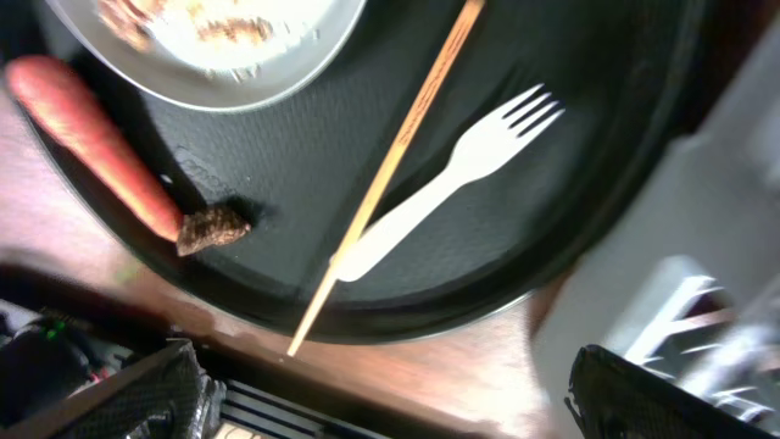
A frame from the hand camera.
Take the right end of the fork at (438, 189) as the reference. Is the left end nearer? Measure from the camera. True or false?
false
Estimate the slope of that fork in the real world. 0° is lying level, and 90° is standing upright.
3 degrees
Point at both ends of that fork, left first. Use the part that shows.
(337, 276) and (549, 93)
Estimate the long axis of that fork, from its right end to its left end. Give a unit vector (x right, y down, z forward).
x=-0.69, y=0.60, z=0.40
